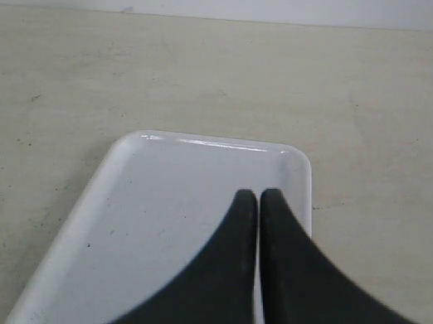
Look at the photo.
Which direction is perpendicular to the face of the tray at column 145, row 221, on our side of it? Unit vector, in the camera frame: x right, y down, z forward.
(-0.02, -0.72, -0.70)
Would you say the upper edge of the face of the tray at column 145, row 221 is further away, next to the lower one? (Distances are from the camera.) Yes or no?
yes
